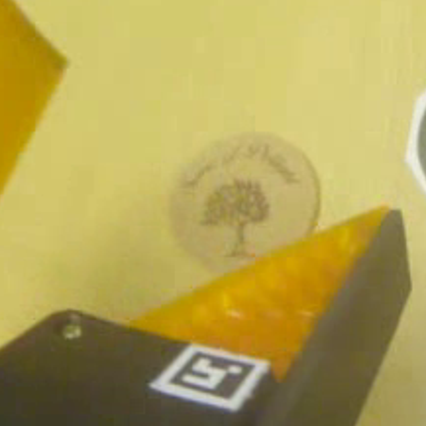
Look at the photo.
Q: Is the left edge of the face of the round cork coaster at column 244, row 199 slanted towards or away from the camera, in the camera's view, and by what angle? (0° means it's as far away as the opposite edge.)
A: 31 degrees away from the camera.
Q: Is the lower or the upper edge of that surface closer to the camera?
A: The lower edge.
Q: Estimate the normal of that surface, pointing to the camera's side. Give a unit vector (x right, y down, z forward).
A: x=-0.53, y=-0.28, z=-0.80
